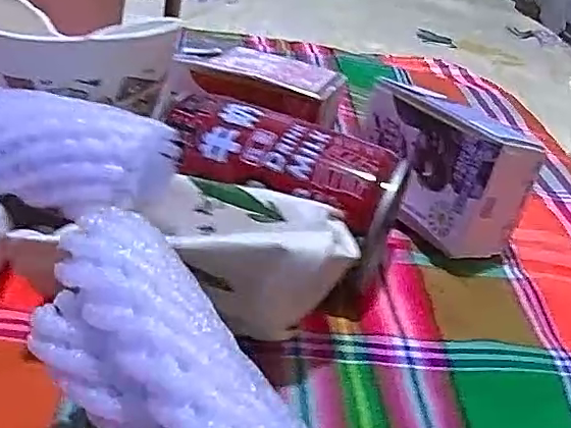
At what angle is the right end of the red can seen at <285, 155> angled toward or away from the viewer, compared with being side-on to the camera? Toward by 15 degrees.
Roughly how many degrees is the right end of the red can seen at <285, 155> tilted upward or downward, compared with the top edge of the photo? Down by 18 degrees.
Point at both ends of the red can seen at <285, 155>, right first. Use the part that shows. <405, 196> and <163, 120>
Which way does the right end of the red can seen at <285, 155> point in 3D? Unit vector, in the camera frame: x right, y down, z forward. [0.92, 0.32, -0.22]
